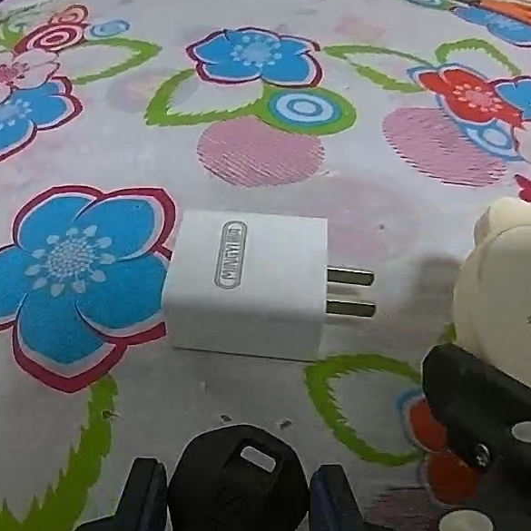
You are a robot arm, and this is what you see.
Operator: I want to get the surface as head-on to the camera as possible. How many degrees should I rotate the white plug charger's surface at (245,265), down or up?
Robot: Turn it 42° down
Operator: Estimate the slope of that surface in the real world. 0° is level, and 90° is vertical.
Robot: 1°
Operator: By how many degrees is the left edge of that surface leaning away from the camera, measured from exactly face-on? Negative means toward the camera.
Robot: 0
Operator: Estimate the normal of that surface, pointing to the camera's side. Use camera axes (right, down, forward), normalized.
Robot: (0.03, -0.67, -0.74)
